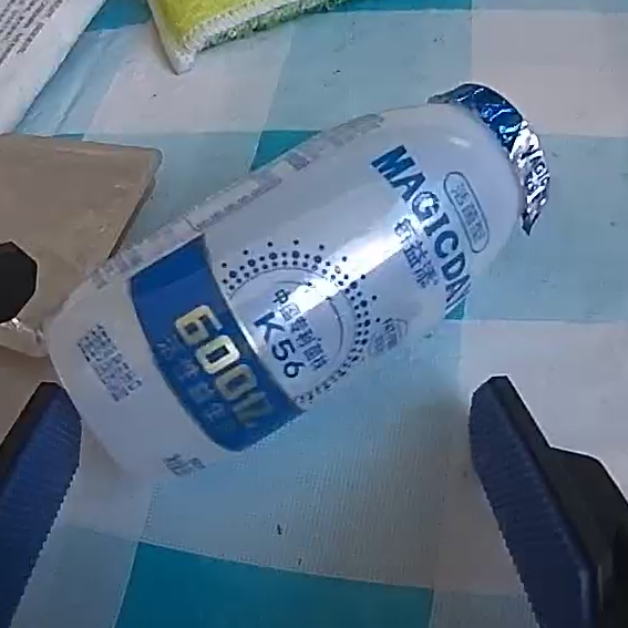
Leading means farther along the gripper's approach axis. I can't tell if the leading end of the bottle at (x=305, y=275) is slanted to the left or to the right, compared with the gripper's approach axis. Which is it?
to the right
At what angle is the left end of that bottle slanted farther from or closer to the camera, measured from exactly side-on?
closer to the camera by 11°
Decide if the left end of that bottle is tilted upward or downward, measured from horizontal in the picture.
downward
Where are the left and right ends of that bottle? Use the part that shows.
(x=83, y=423) and (x=525, y=121)
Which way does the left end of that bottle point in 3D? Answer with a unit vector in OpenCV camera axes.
x=-0.81, y=0.57, z=-0.15
